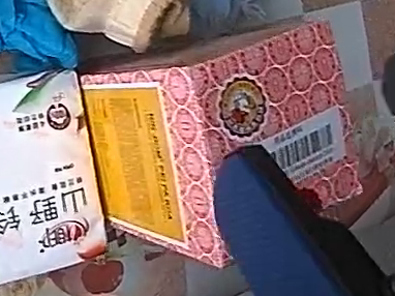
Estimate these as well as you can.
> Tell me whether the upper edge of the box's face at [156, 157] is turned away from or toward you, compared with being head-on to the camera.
toward
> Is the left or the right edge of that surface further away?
left
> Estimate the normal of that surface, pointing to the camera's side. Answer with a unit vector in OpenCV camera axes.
x=-0.79, y=0.28, z=-0.54
